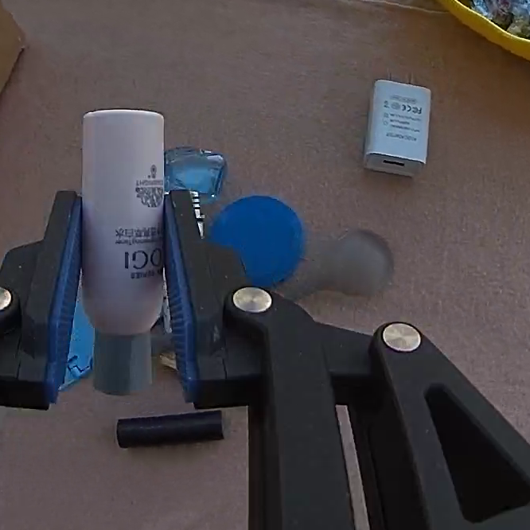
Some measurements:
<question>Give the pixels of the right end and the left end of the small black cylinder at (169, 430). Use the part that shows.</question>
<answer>(223, 425) and (116, 433)</answer>
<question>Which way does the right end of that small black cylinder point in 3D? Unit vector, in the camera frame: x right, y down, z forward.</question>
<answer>(0.98, -0.16, 0.10)</answer>
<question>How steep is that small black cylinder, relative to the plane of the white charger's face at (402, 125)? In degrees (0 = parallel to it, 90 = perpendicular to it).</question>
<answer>4°</answer>
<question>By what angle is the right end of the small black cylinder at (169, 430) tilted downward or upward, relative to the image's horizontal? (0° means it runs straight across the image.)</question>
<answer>upward by 4°</answer>
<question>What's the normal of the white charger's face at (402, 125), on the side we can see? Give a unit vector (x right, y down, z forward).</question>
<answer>(0.01, -0.15, -0.99)</answer>
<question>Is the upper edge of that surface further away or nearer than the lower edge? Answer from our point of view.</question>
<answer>further away</answer>
